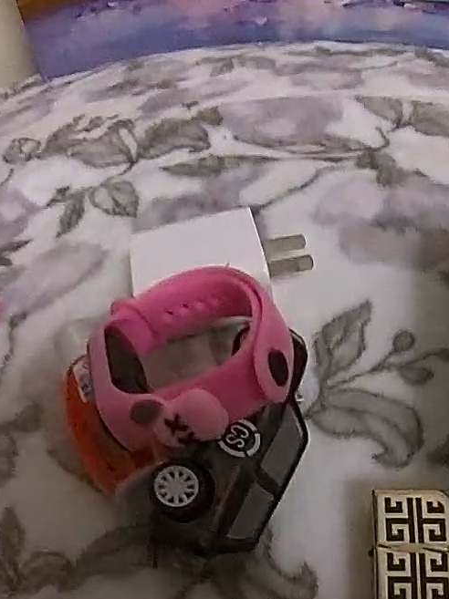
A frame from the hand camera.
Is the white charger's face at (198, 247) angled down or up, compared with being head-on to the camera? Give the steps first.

Normal (right, down, forward): [-0.17, -0.71, -0.68]
Result: up

